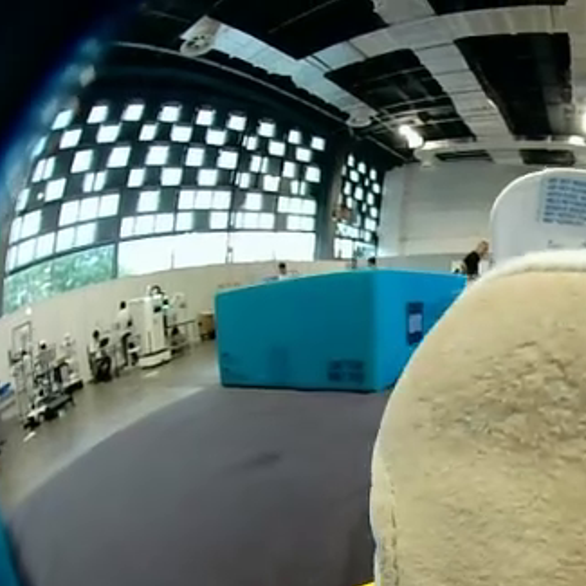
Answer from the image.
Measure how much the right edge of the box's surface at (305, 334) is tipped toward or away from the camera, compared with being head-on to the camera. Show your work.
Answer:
Normal (right, down, forward): (-0.66, 0.04, -0.75)
Result: Toward the camera by 40°.
